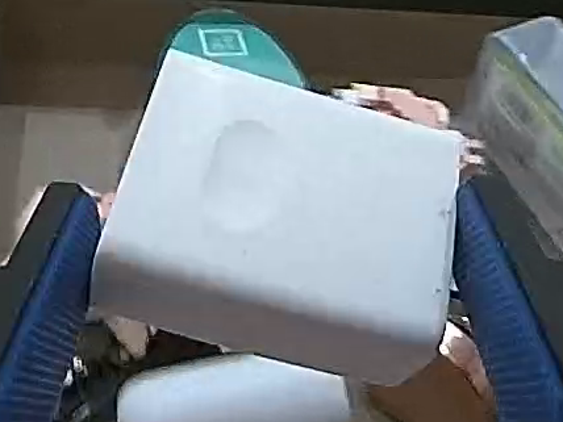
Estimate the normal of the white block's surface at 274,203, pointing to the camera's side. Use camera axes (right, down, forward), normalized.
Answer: [0.21, -0.22, -0.95]
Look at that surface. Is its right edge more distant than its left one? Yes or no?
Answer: yes
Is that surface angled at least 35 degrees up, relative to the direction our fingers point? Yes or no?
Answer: yes
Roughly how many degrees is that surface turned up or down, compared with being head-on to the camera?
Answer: up by 13 degrees
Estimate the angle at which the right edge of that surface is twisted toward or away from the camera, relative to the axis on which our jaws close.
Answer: away by 10 degrees
